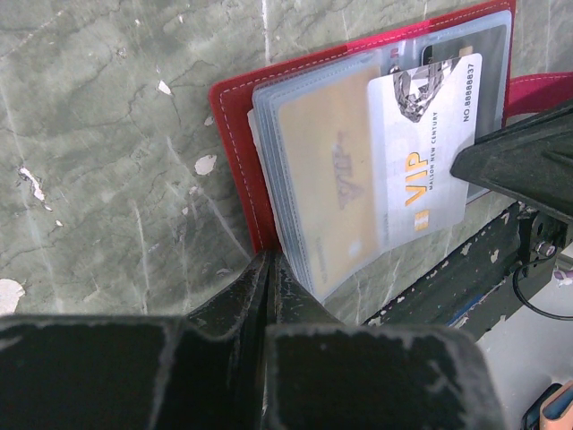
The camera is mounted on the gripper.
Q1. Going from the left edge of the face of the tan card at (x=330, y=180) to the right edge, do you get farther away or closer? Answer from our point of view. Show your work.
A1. Normal (right, down, forward): (0.57, 0.31, -0.76)
Result: farther away

